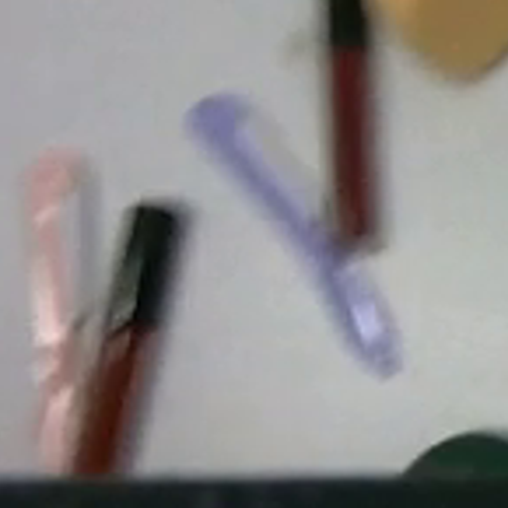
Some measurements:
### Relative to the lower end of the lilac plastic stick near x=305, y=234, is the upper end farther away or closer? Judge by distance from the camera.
farther away

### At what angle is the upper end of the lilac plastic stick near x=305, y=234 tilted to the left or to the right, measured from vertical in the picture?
to the left by 36°

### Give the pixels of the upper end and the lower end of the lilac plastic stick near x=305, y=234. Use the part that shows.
x=206, y=97 and x=402, y=367

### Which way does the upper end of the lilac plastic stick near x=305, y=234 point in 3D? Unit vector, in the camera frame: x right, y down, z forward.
x=-0.52, y=-0.79, z=0.34

